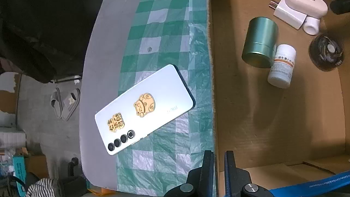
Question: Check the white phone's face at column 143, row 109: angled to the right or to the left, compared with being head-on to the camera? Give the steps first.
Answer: Normal (right, down, forward): [-0.23, -0.18, -0.96]
Result: Left

